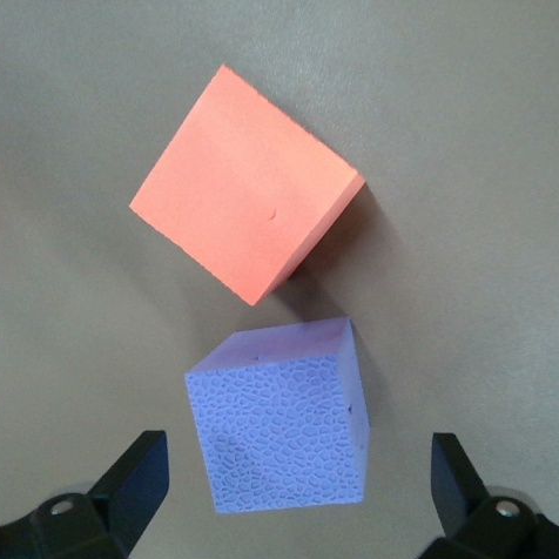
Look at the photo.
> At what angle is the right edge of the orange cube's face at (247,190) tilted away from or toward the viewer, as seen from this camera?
17° toward.
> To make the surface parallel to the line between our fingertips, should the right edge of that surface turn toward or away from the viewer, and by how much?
Turn it 7° away from the viewer.
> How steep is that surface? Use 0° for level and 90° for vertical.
0°.
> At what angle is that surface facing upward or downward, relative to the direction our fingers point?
5° down.
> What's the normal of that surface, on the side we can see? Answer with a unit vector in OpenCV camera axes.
x=-0.23, y=0.15, z=-0.96
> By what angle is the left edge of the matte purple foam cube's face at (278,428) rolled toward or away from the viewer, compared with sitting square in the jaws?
6° away.
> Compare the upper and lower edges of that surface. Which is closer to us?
Upper.
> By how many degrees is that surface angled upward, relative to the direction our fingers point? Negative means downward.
-4
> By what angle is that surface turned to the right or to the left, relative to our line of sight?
14° left.
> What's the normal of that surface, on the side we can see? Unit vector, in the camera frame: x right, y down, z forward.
x=-0.22, y=0.15, z=-0.97
